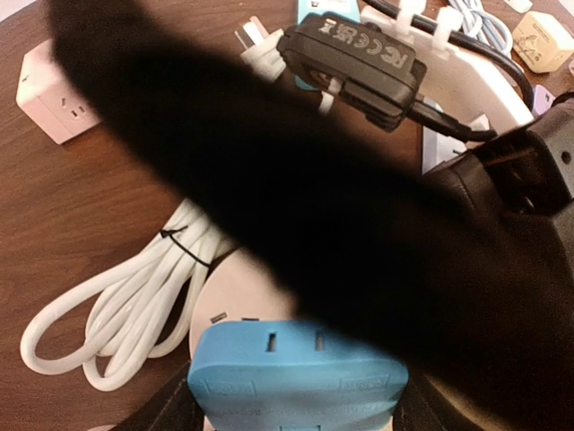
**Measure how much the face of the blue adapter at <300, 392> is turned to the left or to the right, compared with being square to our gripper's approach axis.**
right by 3 degrees

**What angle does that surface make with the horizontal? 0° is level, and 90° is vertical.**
32 degrees

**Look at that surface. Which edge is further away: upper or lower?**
lower

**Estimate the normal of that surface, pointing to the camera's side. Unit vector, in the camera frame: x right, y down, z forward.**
x=0.02, y=0.24, z=-0.97

